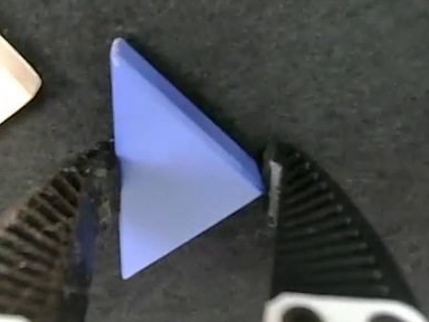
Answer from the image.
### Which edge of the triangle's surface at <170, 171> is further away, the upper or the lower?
the lower edge

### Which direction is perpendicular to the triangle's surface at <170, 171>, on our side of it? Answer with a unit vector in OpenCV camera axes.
x=0.00, y=0.62, z=-0.79

